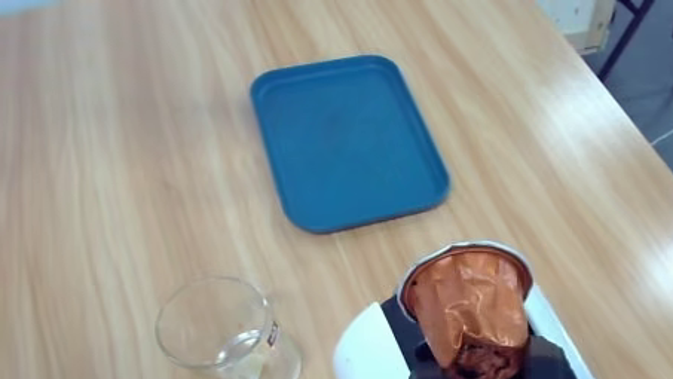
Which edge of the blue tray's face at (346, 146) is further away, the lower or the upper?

Upper.

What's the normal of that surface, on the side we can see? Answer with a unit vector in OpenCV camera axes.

(-0.16, -0.70, -0.70)

